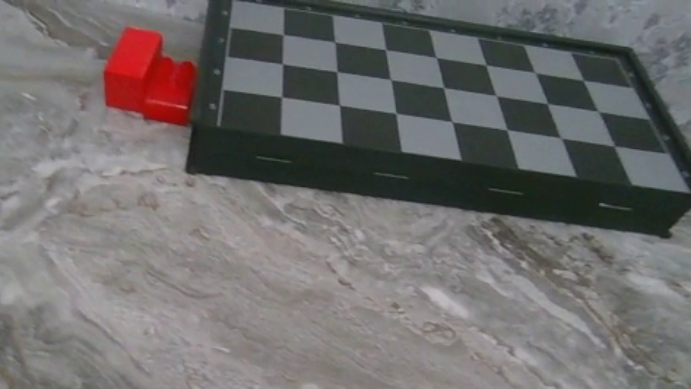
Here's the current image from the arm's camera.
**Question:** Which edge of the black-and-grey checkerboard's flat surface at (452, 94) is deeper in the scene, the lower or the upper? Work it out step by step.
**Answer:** Normal (right, down, forward): [0.25, -0.73, -0.64]
Result: Upper.

